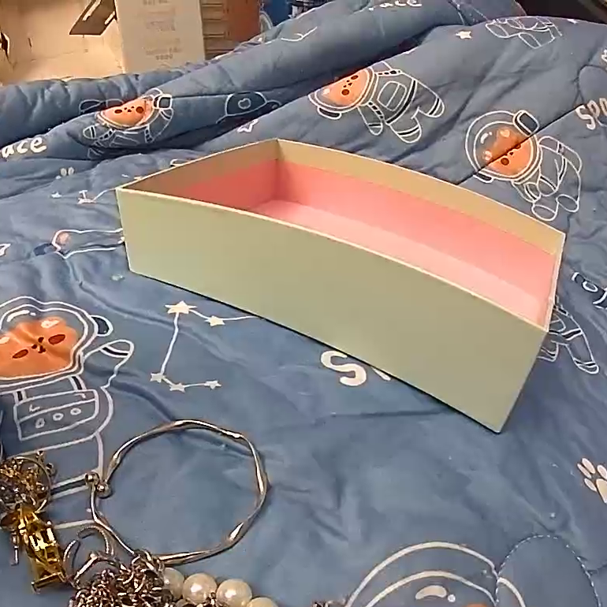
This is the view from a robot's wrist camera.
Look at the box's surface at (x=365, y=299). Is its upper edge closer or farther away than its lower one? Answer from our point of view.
Closer
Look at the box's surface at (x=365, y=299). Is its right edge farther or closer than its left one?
Closer
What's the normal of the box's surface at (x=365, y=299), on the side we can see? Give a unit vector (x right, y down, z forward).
(-0.50, 0.39, -0.77)
